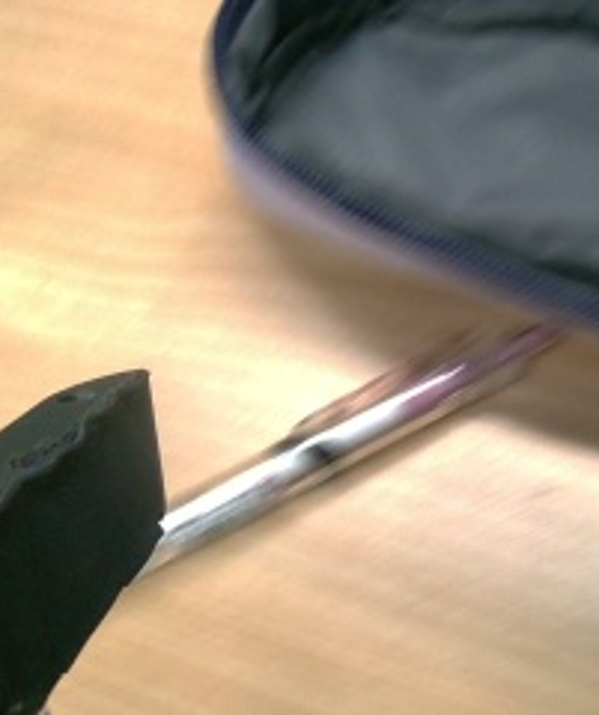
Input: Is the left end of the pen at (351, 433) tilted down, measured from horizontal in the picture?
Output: yes
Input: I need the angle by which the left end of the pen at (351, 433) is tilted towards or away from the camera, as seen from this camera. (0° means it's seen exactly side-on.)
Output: towards by 5 deg
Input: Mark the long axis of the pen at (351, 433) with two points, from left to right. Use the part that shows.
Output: (129, 558) and (551, 320)
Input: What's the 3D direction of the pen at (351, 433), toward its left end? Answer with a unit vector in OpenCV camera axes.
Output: x=-0.88, y=0.47, z=-0.06
